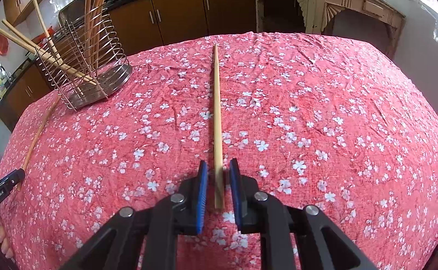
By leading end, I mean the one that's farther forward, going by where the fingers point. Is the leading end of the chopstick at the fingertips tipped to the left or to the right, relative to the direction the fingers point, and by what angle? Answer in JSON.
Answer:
{"direction": "left", "degrees": 1}
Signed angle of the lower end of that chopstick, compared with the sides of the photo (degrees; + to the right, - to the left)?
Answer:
1
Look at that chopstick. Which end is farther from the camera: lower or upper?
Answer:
the upper end
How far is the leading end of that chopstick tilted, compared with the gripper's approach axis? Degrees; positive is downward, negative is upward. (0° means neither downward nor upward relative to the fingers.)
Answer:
-35
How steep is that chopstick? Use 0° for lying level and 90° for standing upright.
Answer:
0°
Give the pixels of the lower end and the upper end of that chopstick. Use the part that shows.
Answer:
(219, 209) and (216, 44)
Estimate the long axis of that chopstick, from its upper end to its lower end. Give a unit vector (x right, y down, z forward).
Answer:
(0.02, 0.80, -0.60)
